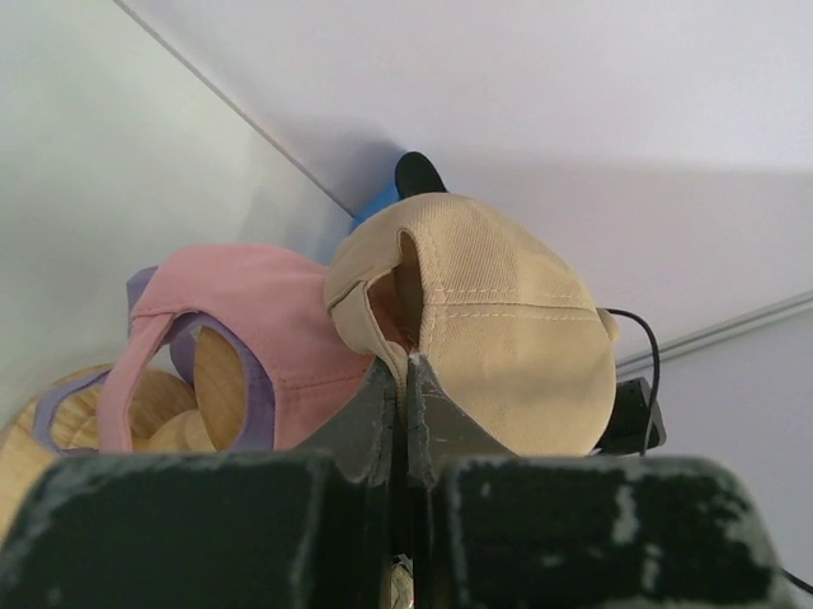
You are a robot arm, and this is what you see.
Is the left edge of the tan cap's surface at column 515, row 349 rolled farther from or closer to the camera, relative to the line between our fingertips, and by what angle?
Closer by 31°.
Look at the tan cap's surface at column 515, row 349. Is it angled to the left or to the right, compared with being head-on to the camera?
Right.
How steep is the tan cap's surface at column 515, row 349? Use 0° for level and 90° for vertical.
30°.
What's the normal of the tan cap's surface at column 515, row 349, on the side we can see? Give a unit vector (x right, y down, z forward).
(0.51, -0.15, -0.85)
